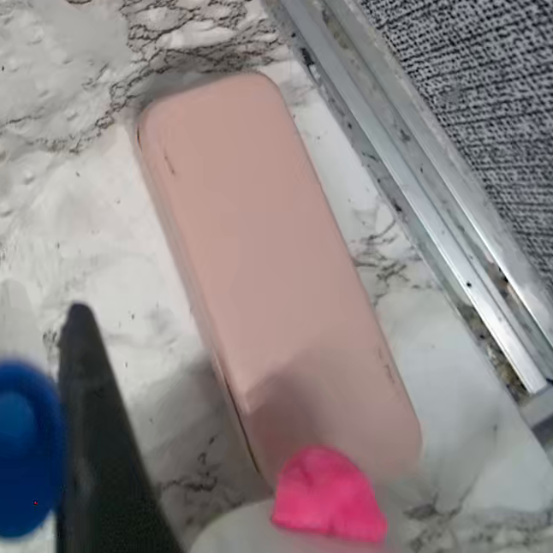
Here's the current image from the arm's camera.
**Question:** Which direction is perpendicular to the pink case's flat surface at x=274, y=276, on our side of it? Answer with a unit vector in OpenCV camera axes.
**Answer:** [0.36, 0.11, -0.93]

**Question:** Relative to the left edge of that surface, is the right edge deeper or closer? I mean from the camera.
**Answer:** Deeper.

